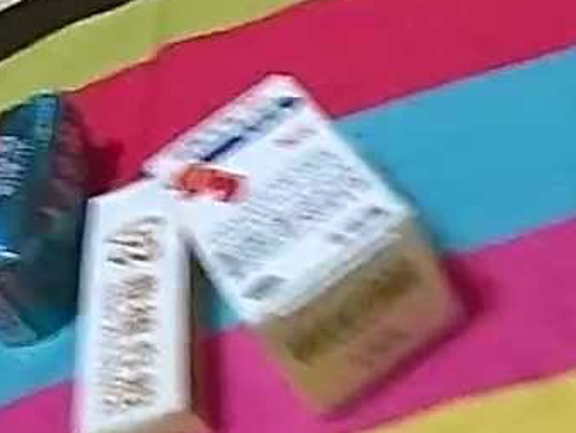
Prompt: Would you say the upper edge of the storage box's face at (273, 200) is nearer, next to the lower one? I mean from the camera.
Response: no

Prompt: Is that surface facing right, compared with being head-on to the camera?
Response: no

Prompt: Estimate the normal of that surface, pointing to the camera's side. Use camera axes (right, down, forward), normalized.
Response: x=-0.39, y=-0.63, z=-0.67

